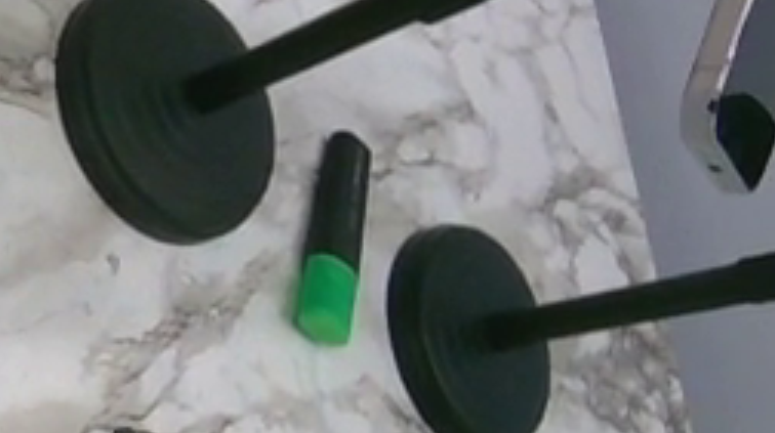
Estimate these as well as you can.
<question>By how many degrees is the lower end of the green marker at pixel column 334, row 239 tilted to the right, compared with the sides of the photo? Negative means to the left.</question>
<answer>-8</answer>
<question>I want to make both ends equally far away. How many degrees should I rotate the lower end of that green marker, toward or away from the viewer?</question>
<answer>Turn it 35° away from the viewer</answer>
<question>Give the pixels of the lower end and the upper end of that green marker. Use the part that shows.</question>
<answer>column 319, row 344 and column 349, row 133</answer>
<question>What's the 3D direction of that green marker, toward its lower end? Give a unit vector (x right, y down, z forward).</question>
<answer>(-0.08, 0.81, -0.59)</answer>
